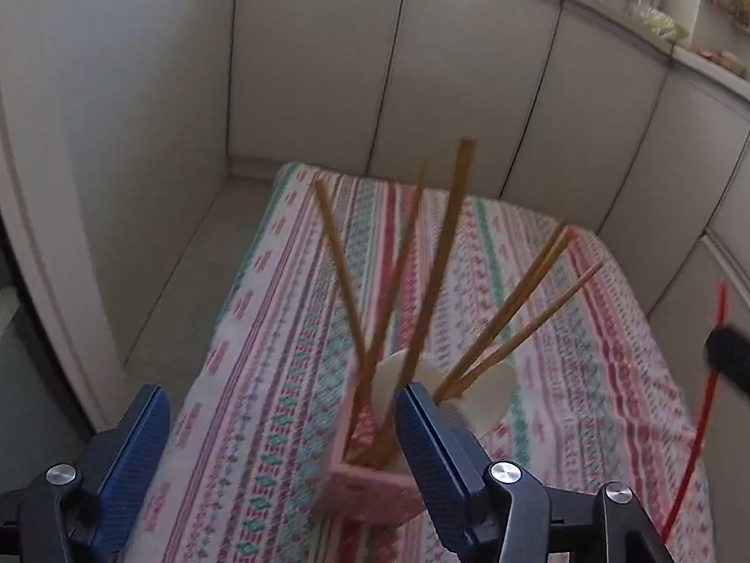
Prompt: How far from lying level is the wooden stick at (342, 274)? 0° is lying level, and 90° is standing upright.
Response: 49°.

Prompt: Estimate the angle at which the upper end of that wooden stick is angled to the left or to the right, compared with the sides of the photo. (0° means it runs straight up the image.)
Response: 14° left.

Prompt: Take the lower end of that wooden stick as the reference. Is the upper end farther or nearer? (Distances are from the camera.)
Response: Nearer.

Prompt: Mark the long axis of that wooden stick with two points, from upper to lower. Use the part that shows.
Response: (317, 178) and (365, 370)

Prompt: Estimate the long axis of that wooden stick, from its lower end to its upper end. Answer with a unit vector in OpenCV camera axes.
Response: (-0.23, -0.96, -0.17)

